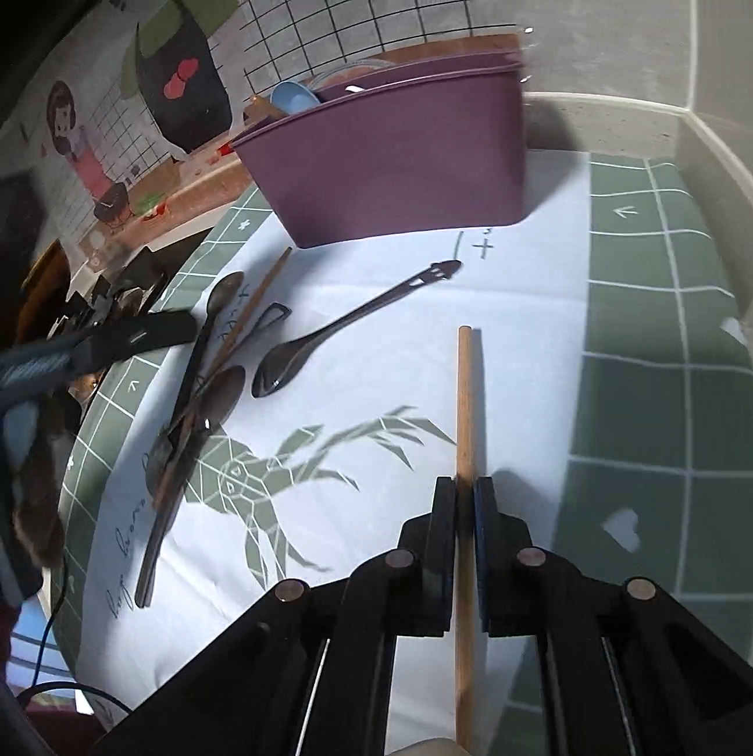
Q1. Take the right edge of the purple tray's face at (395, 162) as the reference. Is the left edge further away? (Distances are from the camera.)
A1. yes

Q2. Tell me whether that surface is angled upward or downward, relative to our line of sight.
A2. down

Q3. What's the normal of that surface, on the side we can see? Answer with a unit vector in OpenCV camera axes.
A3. [-0.23, 0.87, -0.43]

